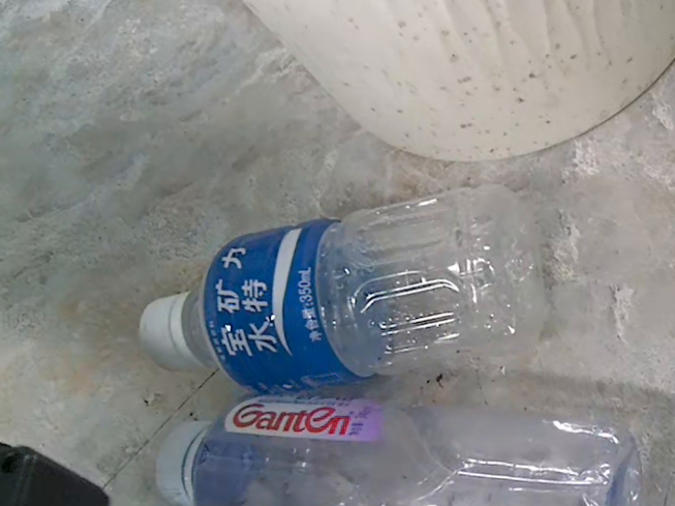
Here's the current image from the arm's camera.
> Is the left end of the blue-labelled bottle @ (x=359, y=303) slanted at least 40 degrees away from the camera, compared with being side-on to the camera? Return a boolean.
False
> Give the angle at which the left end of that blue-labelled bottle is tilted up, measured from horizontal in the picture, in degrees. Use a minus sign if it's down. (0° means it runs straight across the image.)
-8
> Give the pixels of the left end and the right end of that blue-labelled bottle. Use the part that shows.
(x=139, y=332) and (x=544, y=279)
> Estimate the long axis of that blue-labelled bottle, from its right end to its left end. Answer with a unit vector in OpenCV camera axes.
x=-0.91, y=0.14, z=0.38
